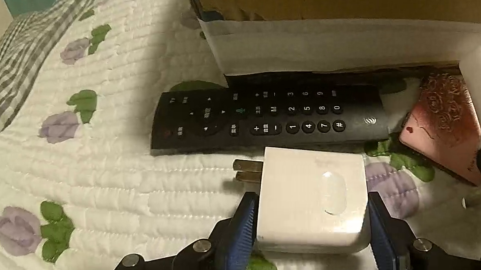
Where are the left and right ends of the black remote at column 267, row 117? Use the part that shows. column 149, row 124 and column 387, row 113
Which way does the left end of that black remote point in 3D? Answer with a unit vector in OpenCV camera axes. (-0.99, 0.05, 0.15)
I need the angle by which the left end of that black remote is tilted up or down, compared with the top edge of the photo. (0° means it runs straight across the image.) down by 3 deg
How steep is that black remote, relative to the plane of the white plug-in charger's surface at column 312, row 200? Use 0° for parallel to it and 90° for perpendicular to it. 2 deg
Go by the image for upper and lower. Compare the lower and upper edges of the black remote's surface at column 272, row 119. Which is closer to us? the lower edge
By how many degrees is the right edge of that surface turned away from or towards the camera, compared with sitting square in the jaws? away from the camera by 5 deg
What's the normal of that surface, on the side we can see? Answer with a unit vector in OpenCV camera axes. (-0.15, -0.39, -0.91)
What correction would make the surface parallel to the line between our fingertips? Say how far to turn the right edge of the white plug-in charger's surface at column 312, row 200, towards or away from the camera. turn it towards the camera by 6 deg
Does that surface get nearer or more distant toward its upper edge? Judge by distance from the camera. more distant
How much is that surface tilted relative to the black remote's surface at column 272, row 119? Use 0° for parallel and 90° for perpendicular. 10 deg
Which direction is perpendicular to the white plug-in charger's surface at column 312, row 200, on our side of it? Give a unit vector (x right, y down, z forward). (-0.11, -0.54, -0.83)
